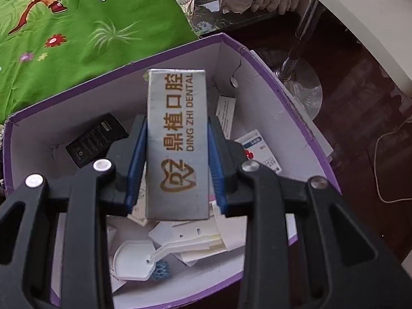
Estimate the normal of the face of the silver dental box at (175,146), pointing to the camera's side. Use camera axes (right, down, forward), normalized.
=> [0.14, -0.06, -0.99]
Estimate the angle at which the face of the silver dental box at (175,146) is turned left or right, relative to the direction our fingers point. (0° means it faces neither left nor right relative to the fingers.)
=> 2° right
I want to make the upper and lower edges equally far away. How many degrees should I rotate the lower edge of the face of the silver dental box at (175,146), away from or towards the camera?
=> turn it 6° away from the camera
